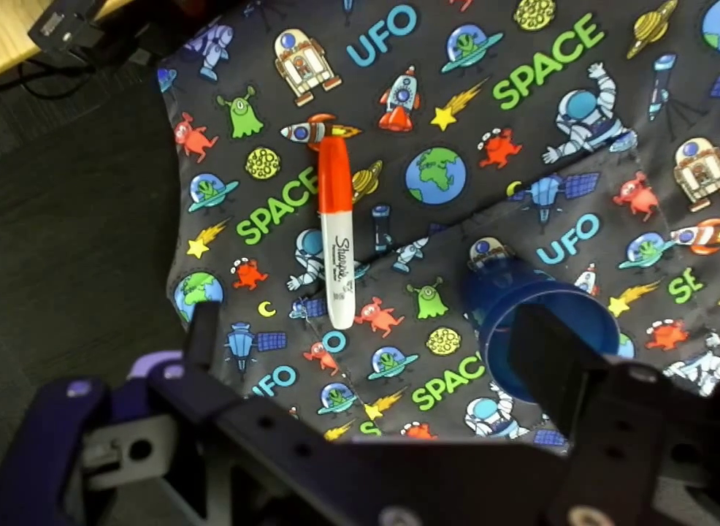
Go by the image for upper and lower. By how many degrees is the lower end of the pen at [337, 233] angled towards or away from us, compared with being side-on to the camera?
16° away.
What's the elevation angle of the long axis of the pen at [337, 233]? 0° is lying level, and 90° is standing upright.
1°.
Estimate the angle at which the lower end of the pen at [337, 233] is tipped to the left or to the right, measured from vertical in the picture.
3° right.
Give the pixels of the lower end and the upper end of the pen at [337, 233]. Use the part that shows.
[341, 329] and [332, 135]
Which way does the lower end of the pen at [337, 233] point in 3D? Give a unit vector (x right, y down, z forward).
(0.03, 0.95, 0.32)
